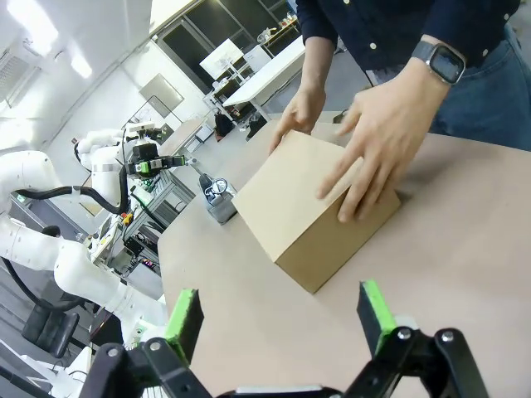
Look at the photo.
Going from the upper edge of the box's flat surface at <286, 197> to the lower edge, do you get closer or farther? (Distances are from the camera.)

closer

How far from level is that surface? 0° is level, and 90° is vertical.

1°

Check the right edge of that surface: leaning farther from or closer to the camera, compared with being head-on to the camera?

closer

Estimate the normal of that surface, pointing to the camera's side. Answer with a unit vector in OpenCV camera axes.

[-0.64, -0.62, -0.45]

